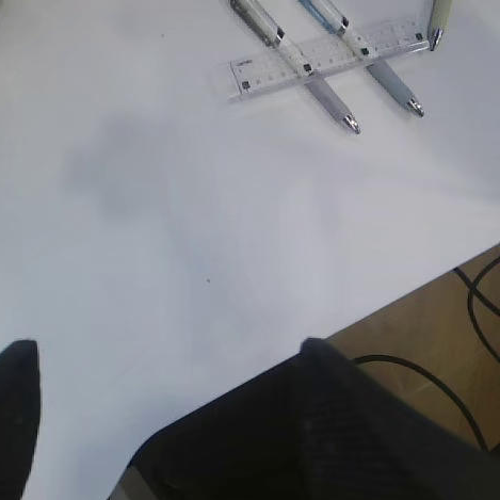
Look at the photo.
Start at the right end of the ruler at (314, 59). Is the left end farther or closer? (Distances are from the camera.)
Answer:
Closer.
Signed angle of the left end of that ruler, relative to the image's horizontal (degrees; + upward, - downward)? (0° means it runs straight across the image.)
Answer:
-17
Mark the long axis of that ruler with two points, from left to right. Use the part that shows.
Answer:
(217, 88) and (426, 25)
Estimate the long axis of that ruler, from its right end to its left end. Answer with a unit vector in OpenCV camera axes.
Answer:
[-0.85, 0.34, -0.40]
